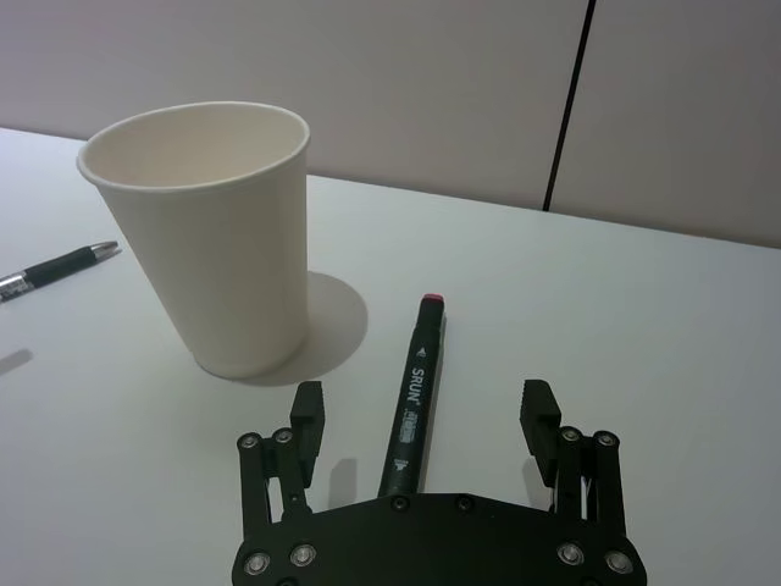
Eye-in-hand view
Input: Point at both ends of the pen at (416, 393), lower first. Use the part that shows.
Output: (397, 500) and (433, 294)
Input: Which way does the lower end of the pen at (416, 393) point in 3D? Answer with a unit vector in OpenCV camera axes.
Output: (-0.18, 0.64, -0.74)
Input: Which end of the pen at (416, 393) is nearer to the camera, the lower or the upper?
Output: lower
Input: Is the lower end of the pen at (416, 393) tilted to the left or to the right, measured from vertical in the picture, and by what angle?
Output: left by 10°
